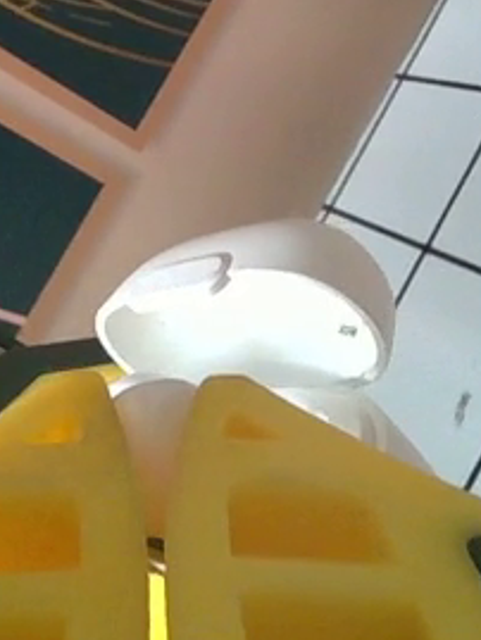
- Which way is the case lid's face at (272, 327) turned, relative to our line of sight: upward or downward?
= downward
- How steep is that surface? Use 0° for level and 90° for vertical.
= 71 deg
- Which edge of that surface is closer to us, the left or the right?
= the right edge
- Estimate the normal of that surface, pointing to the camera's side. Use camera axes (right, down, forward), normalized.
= [-0.42, 0.73, -0.55]
